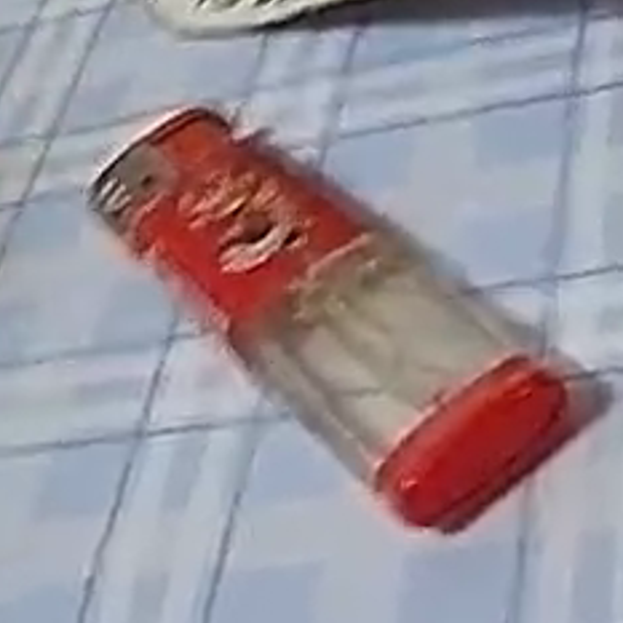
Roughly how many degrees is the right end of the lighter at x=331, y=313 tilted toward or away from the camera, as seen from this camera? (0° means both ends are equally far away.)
Toward by 48 degrees
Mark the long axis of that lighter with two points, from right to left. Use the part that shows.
x=523, y=501 and x=141, y=123
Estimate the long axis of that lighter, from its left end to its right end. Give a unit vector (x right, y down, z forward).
[0.48, 0.48, -0.73]
